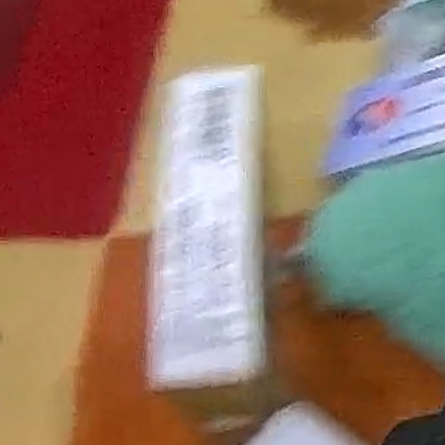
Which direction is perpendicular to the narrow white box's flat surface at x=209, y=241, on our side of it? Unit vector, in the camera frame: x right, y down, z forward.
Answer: [-0.22, -0.58, -0.79]
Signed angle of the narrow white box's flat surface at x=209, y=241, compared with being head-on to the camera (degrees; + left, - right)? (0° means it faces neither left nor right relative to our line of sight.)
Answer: 16
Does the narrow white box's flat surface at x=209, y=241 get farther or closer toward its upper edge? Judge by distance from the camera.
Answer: farther
